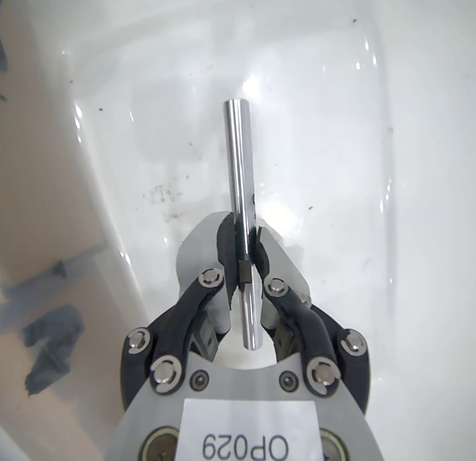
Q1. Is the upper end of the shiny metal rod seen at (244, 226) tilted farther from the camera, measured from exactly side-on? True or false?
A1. False.

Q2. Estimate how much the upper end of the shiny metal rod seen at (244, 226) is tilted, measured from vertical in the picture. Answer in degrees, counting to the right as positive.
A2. -4

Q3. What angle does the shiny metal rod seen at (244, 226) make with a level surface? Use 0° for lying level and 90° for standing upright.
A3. 2°.

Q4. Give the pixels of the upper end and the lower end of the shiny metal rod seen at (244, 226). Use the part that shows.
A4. (236, 98) and (253, 350)

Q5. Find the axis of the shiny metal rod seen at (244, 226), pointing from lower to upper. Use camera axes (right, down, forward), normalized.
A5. [-0.07, -0.98, -0.20]

